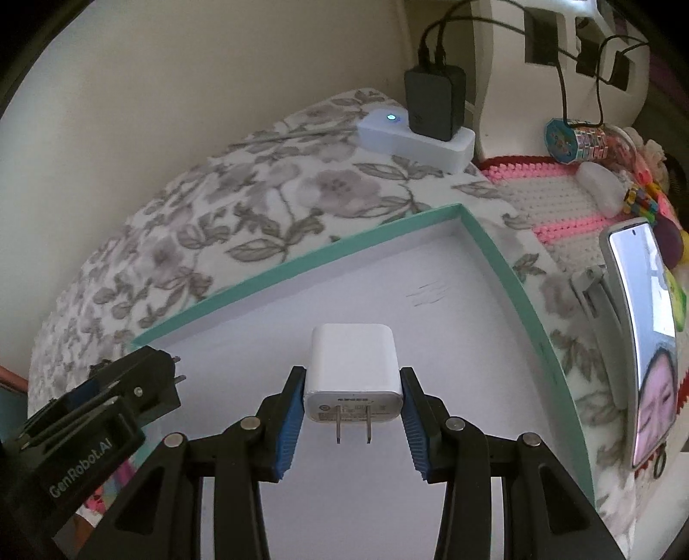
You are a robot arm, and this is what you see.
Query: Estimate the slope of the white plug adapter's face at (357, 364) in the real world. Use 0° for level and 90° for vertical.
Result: 24°.
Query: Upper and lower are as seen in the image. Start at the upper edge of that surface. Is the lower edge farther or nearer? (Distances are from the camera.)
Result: Nearer.
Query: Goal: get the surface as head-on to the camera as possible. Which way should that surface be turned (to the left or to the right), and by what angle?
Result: 0°.
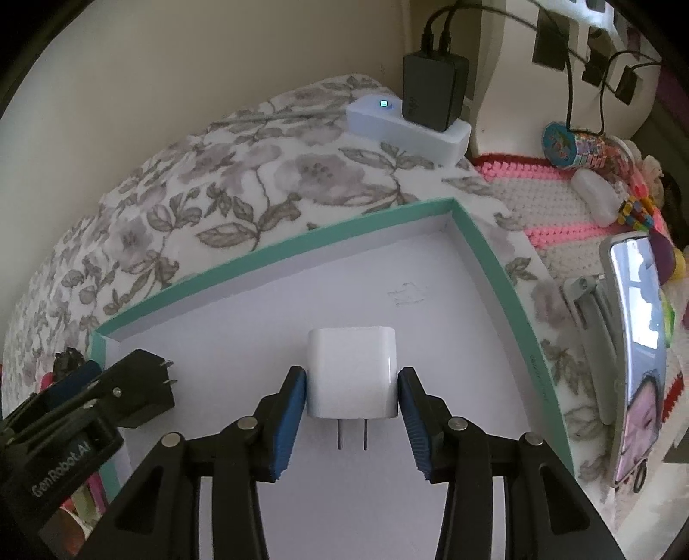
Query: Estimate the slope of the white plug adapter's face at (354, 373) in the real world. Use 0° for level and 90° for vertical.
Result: 4°.
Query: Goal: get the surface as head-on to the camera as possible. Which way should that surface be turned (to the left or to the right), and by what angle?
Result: Turn it to the right by 2°.
